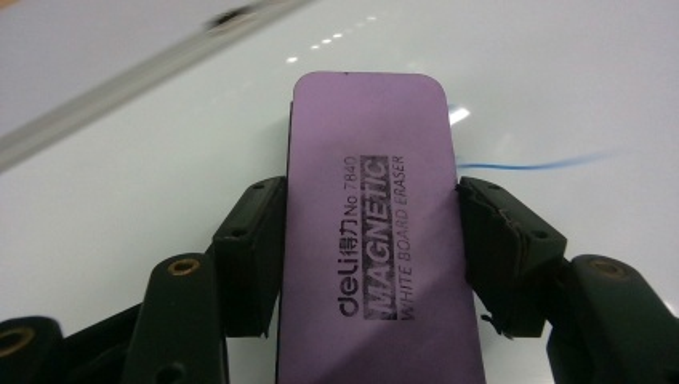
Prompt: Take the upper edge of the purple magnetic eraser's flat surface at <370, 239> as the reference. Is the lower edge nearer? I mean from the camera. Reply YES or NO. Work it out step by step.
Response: Normal (right, down, forward): (0.03, -0.40, -0.92)
Result: YES

